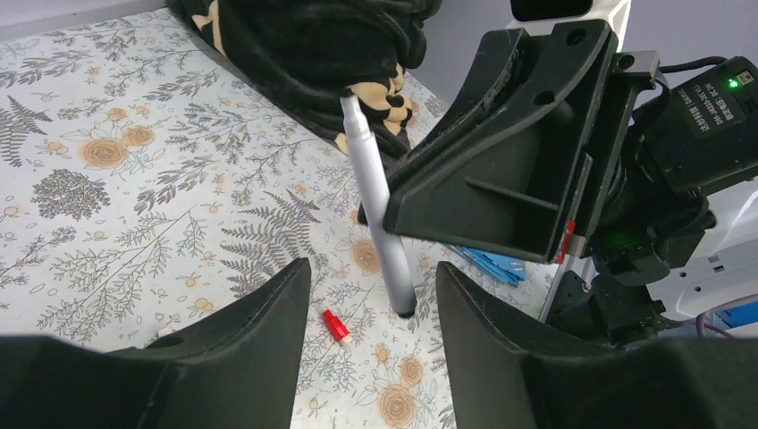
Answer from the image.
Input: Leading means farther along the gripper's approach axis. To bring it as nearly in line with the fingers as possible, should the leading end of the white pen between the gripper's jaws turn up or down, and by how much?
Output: Turn it 66° down
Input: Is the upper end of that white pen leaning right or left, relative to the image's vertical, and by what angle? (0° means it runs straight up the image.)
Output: 15° left
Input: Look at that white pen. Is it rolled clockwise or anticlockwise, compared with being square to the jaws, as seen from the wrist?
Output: Anticlockwise
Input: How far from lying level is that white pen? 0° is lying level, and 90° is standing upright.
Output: 42°
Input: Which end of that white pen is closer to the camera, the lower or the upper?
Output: Upper
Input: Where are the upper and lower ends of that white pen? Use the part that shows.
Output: (347, 96) and (407, 317)
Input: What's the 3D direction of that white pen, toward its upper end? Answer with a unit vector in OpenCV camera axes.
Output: x=-0.24, y=-0.88, z=-0.42
